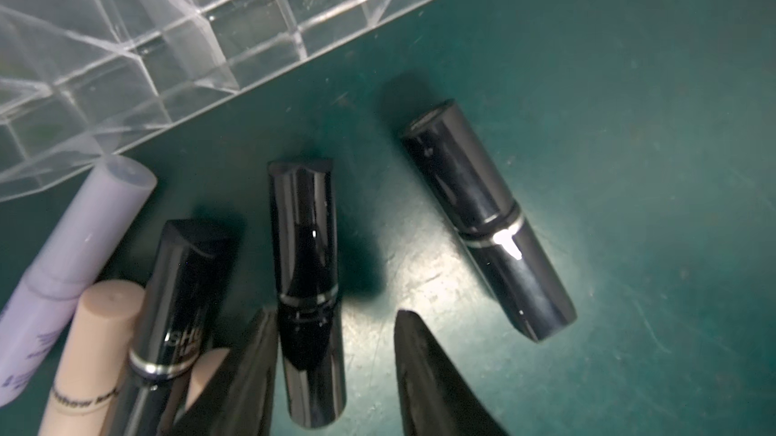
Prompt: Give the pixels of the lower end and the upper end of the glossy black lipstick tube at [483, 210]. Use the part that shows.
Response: [554, 335] and [427, 111]

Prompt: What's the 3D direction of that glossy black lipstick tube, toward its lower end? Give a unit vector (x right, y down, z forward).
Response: [0.50, 0.81, 0.30]

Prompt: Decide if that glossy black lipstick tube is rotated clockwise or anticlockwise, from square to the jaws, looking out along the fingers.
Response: anticlockwise

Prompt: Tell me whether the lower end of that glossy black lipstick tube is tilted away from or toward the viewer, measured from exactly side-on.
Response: away

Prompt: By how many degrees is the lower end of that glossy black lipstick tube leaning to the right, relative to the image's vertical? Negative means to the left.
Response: 30

